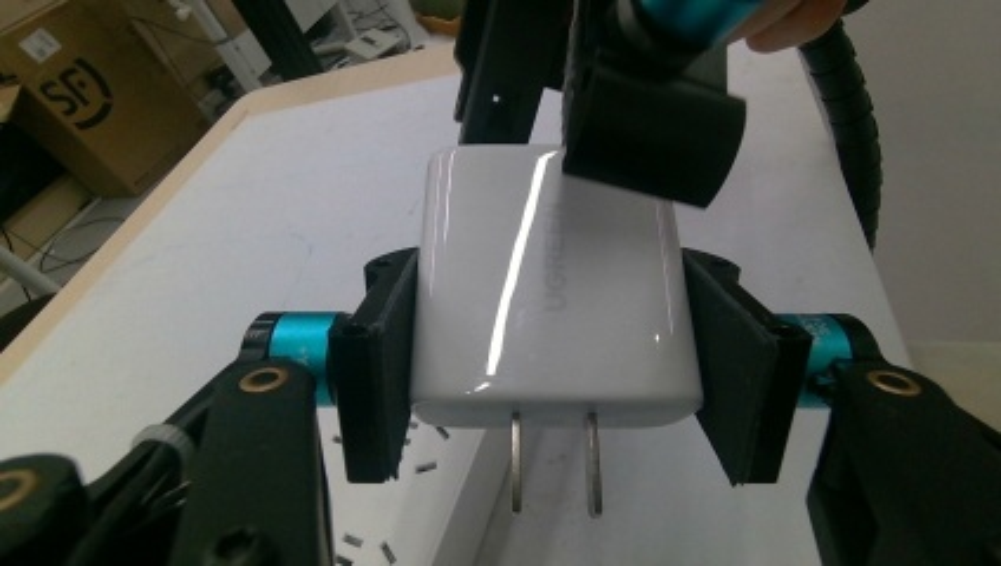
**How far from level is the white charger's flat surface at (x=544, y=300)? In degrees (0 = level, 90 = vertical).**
23°

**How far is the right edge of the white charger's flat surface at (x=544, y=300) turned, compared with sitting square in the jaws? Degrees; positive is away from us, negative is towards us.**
-2

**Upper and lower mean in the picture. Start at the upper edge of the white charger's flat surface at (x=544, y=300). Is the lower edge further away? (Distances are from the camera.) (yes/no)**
No

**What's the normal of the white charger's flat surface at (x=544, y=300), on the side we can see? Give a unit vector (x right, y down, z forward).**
[-0.04, -0.41, -0.91]

